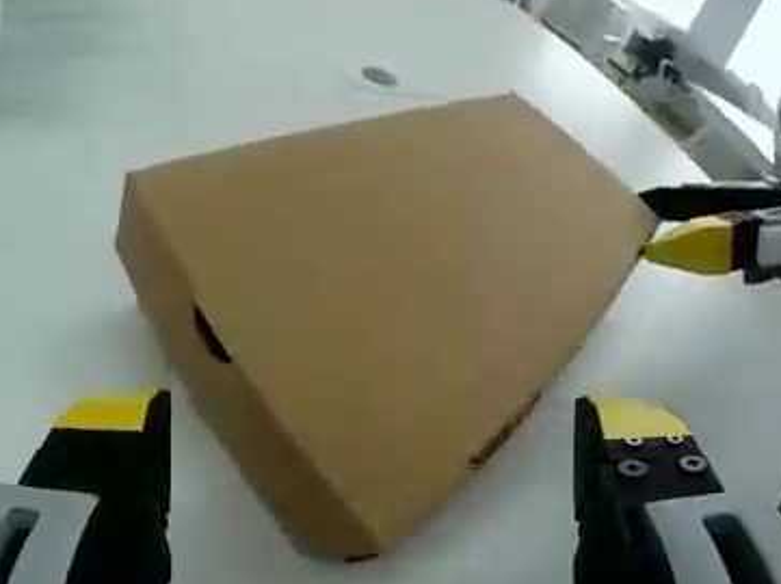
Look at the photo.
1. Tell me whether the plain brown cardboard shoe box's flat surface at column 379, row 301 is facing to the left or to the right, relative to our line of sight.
to the right
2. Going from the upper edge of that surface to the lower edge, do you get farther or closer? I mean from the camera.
closer
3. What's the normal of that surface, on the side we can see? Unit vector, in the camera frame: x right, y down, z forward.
x=0.36, y=-0.56, z=-0.75
